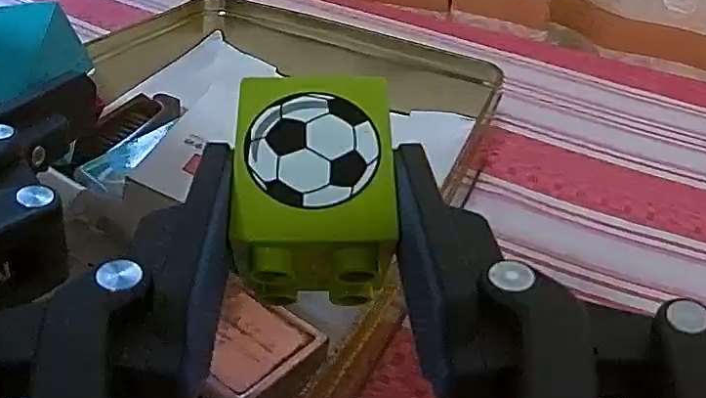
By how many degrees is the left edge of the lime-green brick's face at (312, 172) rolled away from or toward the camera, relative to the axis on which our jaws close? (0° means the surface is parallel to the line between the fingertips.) away by 1 degree
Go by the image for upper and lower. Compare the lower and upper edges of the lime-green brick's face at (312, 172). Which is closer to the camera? lower
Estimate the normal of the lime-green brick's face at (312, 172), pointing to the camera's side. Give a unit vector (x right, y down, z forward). [0.04, -0.43, -0.90]
